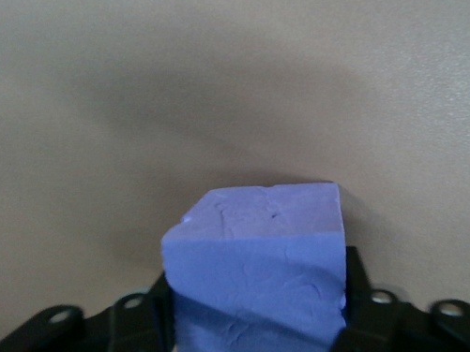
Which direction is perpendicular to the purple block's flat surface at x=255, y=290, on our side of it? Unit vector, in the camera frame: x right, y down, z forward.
[-0.20, 0.24, -0.95]
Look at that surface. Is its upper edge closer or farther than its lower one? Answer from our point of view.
closer
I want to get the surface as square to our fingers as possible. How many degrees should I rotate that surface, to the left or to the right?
turn it to the right by 3°
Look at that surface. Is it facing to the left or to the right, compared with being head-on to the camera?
to the left
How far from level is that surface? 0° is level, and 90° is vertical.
3°
